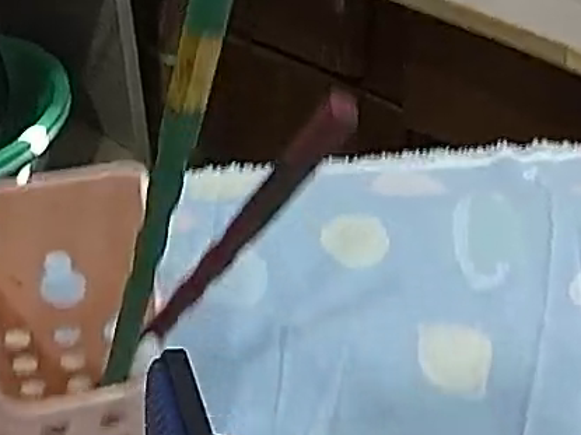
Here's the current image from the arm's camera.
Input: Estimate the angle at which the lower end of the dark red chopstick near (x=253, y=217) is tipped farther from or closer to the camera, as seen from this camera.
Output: farther by 45°
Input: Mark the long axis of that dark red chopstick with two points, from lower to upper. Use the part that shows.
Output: (x=150, y=335) and (x=353, y=97)
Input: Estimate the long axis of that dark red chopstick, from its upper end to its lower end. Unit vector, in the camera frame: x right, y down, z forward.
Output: (-0.50, 0.55, 0.67)
